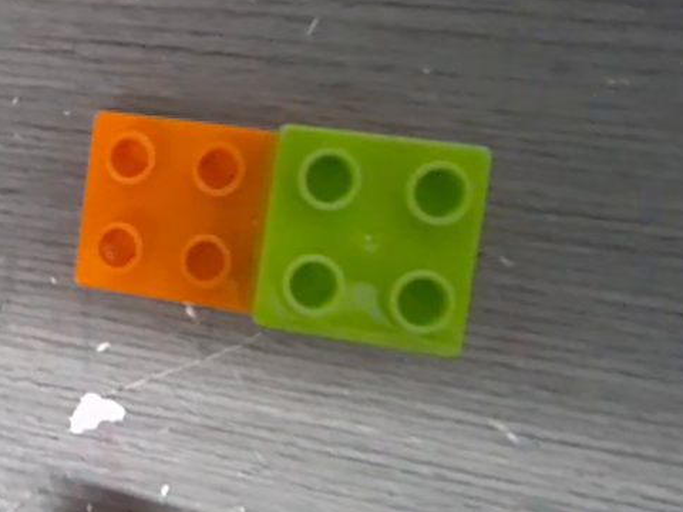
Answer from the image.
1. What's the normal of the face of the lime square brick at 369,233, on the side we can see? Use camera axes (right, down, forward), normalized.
x=0.09, y=0.05, z=-0.99
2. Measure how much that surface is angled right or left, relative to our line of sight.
Right by 6°
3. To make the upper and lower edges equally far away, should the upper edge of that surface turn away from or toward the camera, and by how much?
Turn it away from the camera by 2°
